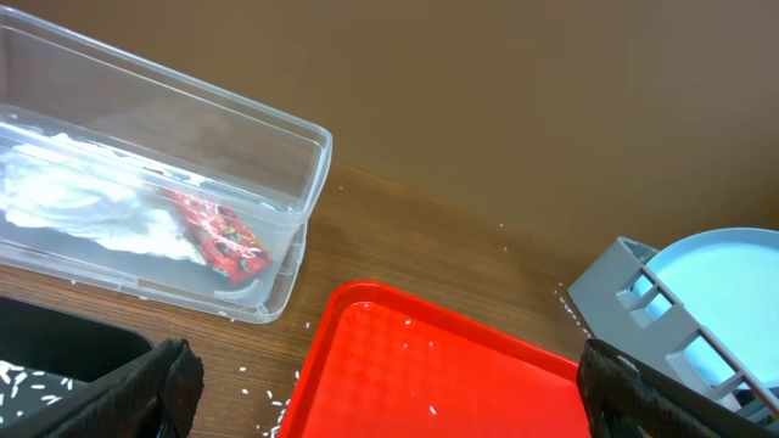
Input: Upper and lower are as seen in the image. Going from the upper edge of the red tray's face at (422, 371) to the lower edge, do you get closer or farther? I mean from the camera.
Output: Closer.
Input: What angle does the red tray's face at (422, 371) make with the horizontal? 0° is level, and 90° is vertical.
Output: 1 deg.
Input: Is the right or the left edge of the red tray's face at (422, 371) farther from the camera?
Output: Right.
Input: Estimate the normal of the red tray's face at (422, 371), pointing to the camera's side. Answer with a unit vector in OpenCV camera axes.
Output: x=0.39, y=-0.79, z=-0.48
